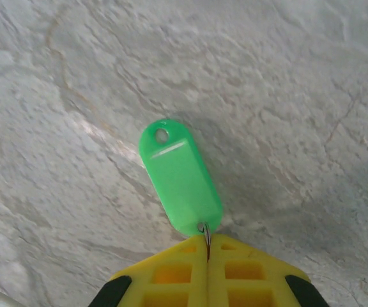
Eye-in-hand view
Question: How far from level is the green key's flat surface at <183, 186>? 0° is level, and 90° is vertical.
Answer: 5°

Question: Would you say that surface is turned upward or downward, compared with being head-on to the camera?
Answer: down

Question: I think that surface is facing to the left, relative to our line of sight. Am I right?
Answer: yes

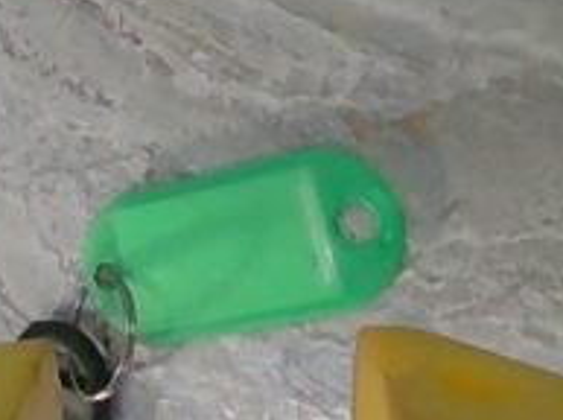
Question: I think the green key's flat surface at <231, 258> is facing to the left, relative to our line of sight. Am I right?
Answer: yes

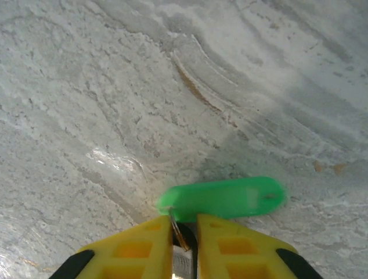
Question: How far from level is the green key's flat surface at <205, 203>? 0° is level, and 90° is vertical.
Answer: 3°

